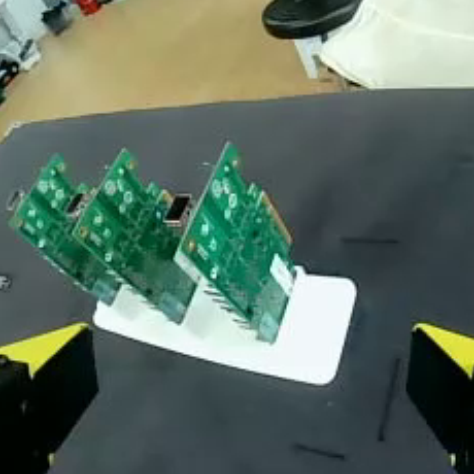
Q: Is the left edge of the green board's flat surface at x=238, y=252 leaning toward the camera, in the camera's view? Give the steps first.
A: Normal (right, down, forward): [0.84, 0.10, -0.53]
Result: Yep.
